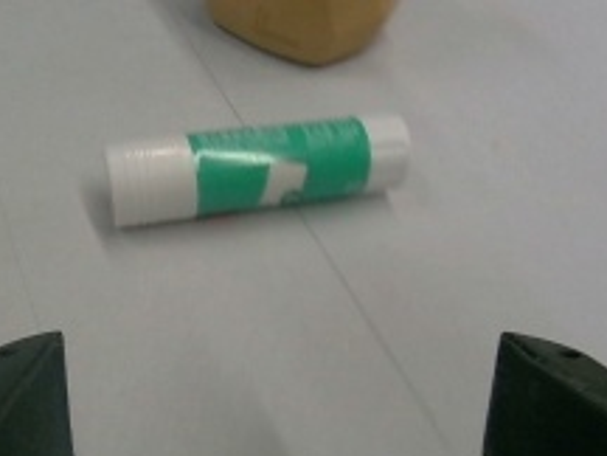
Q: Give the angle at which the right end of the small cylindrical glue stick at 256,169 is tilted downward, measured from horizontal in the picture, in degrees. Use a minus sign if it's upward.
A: -8
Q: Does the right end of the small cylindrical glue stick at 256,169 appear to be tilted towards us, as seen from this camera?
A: no
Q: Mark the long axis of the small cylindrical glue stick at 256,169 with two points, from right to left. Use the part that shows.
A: 409,148 and 108,189
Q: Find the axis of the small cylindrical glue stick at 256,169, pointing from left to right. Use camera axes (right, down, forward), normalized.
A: [0.93, -0.14, 0.34]
